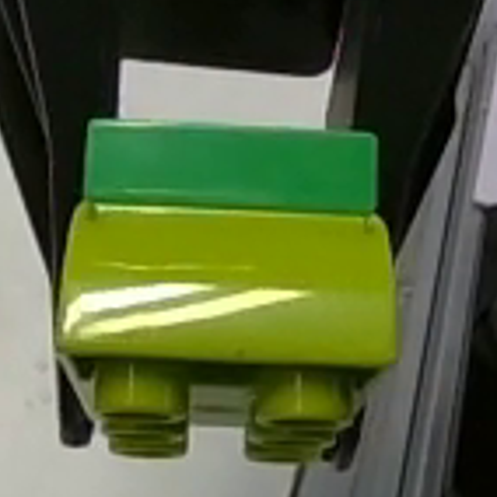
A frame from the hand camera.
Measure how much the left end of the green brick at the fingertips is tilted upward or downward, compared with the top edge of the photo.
Up by 3 degrees
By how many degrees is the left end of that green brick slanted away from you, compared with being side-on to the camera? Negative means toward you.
-2
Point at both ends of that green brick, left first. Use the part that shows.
column 87, row 161 and column 377, row 175
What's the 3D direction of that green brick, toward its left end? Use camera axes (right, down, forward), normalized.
(-1.00, -0.05, -0.04)
